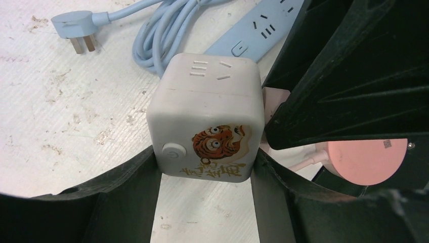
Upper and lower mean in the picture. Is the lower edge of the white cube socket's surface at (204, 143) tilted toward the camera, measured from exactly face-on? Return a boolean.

false

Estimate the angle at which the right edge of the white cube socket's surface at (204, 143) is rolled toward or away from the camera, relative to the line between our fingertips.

2° toward

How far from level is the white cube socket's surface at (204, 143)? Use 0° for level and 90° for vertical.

40°

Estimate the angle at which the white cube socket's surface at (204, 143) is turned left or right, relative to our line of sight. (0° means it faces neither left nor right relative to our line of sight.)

7° left

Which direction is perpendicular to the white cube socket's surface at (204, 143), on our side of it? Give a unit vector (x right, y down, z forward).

[-0.05, 0.63, -0.77]

